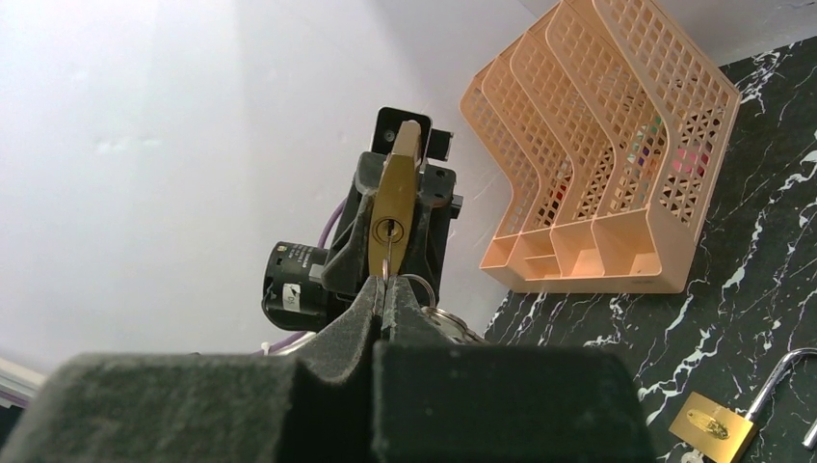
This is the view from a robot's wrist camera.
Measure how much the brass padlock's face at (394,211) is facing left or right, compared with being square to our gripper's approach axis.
0 degrees.
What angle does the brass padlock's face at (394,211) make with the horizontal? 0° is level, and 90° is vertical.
85 degrees.
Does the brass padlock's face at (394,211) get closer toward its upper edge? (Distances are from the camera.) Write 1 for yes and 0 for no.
1
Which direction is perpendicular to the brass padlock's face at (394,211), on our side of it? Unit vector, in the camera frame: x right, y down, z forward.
x=0.02, y=0.52, z=-0.85
